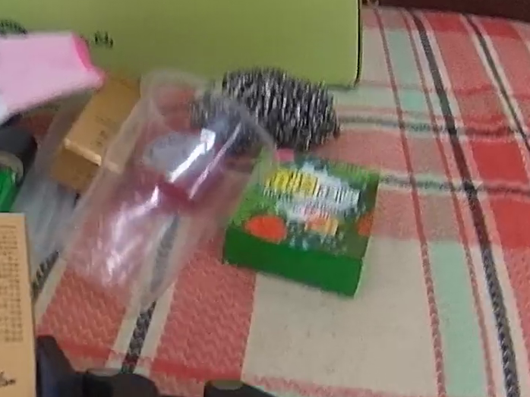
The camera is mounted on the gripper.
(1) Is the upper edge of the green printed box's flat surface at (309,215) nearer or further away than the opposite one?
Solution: further away
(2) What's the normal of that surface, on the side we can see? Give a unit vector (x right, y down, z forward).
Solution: x=0.05, y=-0.77, z=-0.64
